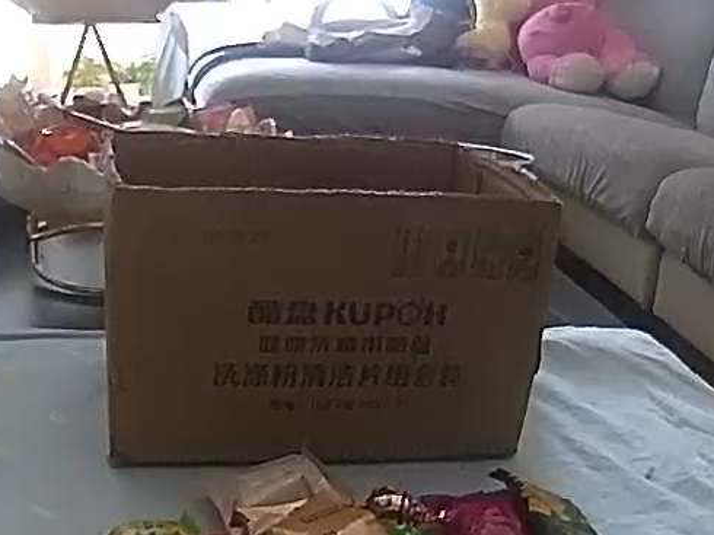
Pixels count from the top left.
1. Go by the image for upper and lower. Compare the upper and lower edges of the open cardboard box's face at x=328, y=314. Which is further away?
The lower edge
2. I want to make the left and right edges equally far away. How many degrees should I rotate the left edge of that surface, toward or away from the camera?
Turn it away from the camera by 13 degrees
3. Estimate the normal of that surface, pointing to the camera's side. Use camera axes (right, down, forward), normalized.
(0.24, 0.34, -0.91)
